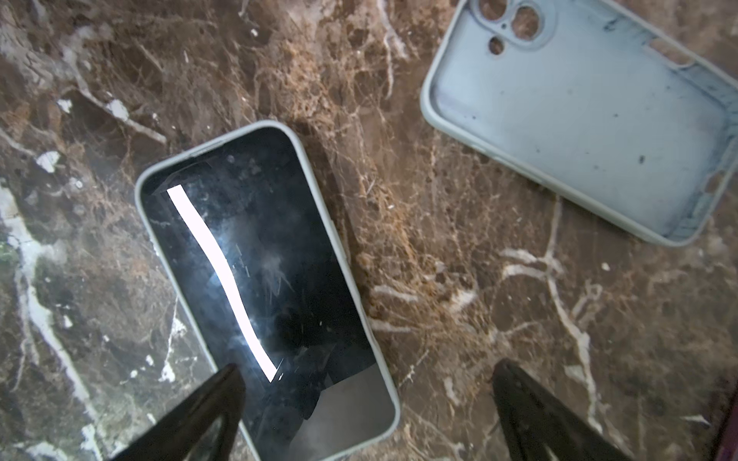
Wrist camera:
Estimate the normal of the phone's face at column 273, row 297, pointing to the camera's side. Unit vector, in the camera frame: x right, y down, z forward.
(0.06, 0.13, -0.99)
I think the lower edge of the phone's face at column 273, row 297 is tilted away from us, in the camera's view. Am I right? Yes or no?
Yes.
